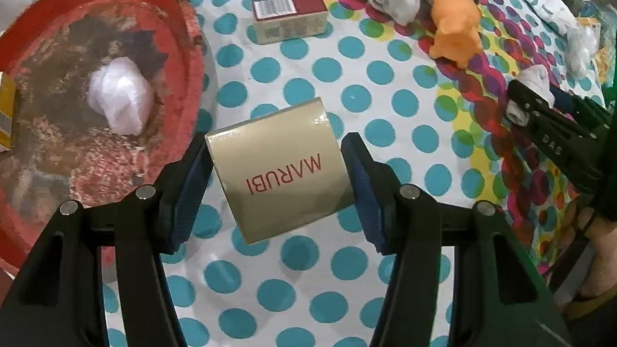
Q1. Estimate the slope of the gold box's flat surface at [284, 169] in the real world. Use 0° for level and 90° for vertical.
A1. 18°.

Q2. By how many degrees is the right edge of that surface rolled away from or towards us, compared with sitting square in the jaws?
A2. 6° away from us.

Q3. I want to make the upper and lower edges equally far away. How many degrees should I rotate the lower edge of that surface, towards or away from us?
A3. Turn it 4° towards us.

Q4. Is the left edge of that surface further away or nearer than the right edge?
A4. Nearer.

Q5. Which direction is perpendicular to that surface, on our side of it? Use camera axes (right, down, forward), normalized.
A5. [0.23, 0.08, -0.97]

